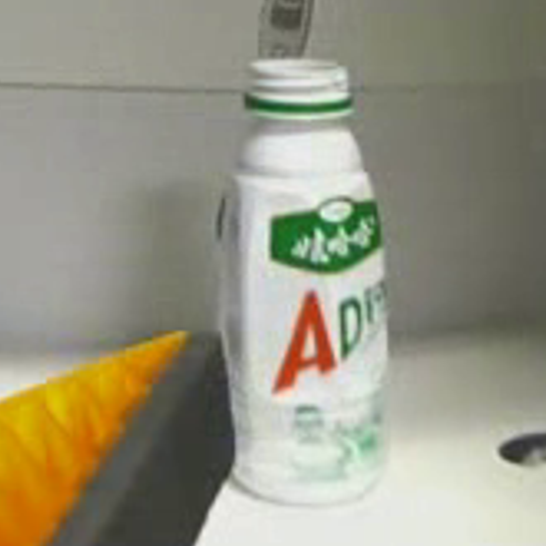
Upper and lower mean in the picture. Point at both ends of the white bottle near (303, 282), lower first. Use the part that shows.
(317, 501) and (296, 61)

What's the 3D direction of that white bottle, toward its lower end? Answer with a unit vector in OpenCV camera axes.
(0.03, 0.96, 0.29)

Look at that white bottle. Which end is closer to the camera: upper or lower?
Upper

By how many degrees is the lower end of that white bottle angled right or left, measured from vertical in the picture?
3 degrees right

